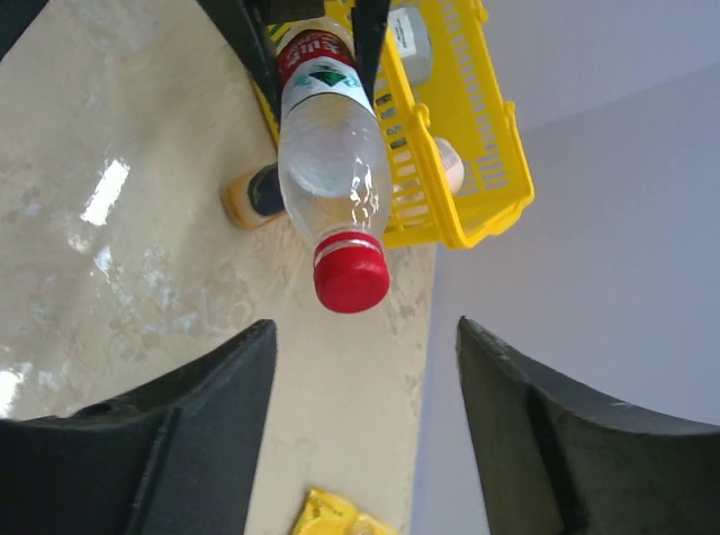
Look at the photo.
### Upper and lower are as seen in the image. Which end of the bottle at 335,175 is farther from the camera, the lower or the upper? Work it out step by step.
Ends: upper 305,20; lower 361,311
Axis, lower to upper (right, down, forward): (-0.17, -0.86, 0.48)
Result: upper

